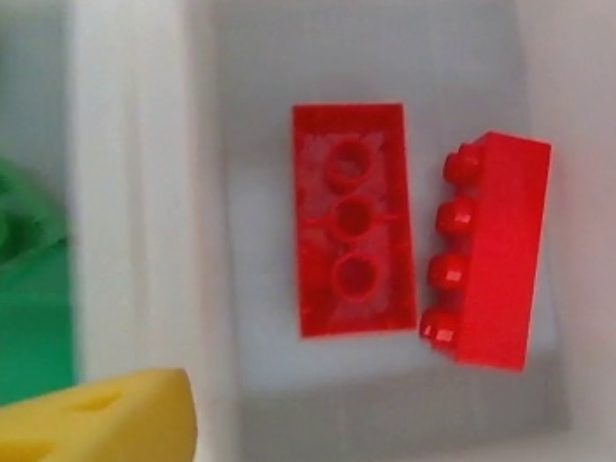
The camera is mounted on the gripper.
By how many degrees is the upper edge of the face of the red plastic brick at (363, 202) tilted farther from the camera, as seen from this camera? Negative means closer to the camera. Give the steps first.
Normal (right, down, forward): (0.07, -0.02, -1.00)
Result: 4
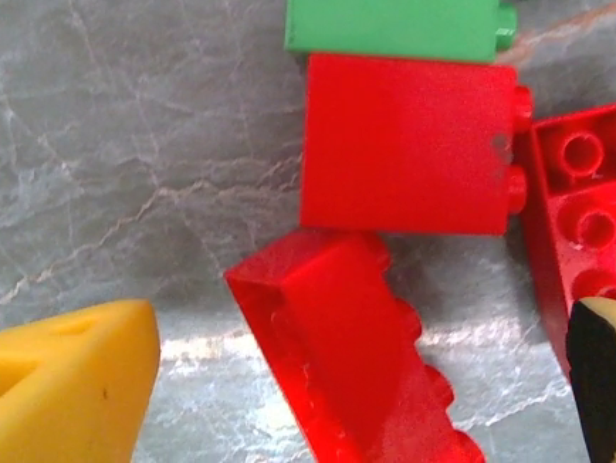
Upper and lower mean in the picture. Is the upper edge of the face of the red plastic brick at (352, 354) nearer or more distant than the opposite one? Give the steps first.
Normal (right, down, forward): (0.20, 0.20, -0.96)
Result: Nearer.
